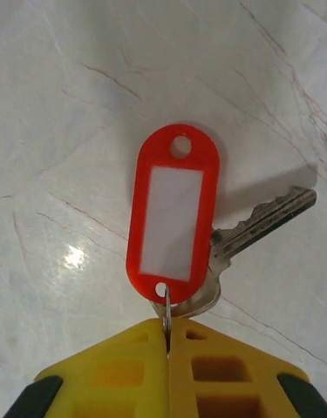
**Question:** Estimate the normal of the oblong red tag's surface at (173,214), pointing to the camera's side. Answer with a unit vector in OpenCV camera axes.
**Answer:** (-0.18, 0.06, -0.98)

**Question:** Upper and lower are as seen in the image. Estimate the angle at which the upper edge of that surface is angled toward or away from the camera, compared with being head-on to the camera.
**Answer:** 4° toward

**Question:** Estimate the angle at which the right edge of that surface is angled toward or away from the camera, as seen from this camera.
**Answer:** 9° toward

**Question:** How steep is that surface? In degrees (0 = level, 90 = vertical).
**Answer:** 8°

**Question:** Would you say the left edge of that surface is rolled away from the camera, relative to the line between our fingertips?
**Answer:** yes

